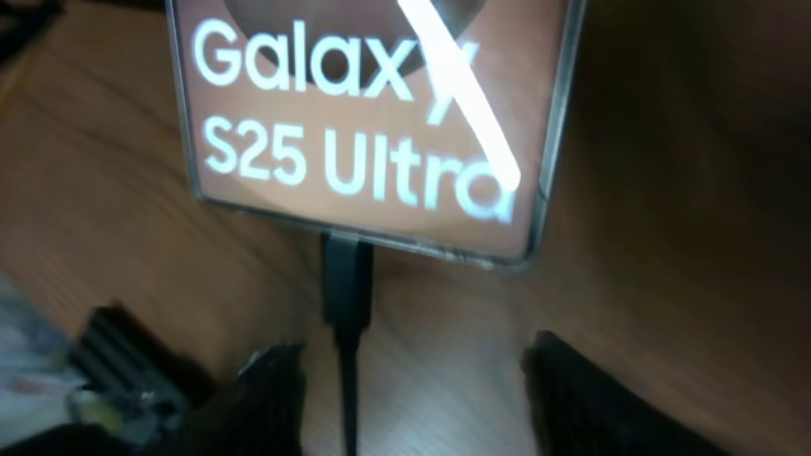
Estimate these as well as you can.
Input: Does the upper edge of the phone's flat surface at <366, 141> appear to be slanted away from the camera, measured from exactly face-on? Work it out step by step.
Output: Normal (right, down, forward): x=-0.33, y=0.32, z=-0.89
Result: no
